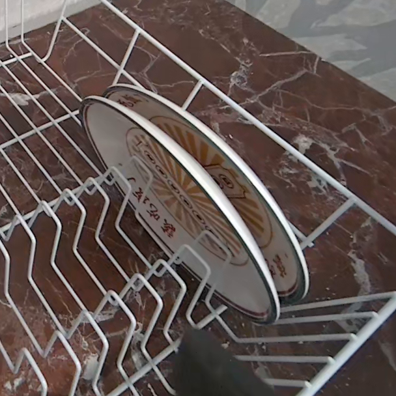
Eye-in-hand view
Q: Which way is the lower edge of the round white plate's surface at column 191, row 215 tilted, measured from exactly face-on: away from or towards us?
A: away
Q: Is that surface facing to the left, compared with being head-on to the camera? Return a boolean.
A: true
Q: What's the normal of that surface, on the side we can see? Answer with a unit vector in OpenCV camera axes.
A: x=-0.75, y=0.57, z=-0.33
